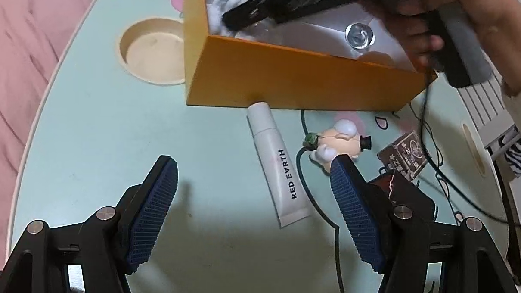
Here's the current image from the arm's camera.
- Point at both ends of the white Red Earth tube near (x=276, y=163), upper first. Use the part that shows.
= (x=256, y=103) and (x=297, y=222)
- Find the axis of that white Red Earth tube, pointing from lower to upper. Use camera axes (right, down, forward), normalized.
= x=-0.30, y=-0.92, z=0.24
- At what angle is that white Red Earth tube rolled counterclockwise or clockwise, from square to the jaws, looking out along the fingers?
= counterclockwise by 23 degrees
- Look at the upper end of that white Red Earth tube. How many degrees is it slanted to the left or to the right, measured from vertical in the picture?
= to the left by 19 degrees
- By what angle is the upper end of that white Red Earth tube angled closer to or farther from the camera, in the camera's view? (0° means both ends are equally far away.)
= farther from the camera by 10 degrees
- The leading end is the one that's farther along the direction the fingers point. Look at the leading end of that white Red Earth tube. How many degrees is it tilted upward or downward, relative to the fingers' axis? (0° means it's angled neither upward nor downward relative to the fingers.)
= upward by 47 degrees
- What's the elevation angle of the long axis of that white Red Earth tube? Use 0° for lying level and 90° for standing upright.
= 6 degrees
